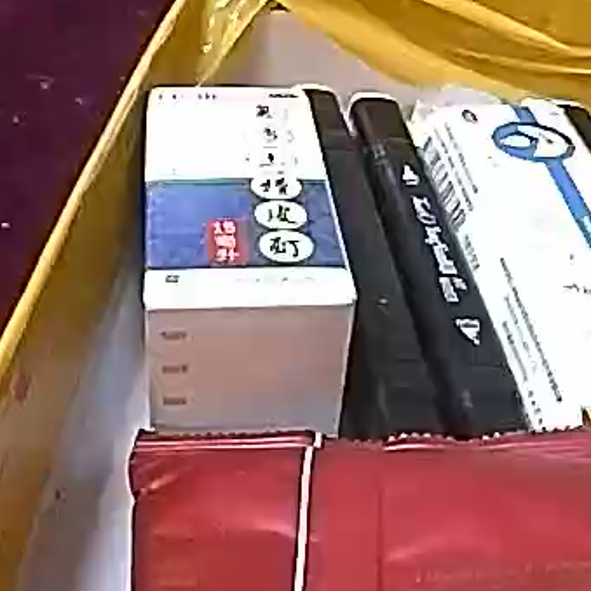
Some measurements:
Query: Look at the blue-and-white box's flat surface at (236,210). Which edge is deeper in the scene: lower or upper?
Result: the upper edge
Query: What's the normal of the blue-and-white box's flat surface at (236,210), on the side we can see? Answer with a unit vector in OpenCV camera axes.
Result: x=0.03, y=-0.79, z=-0.61
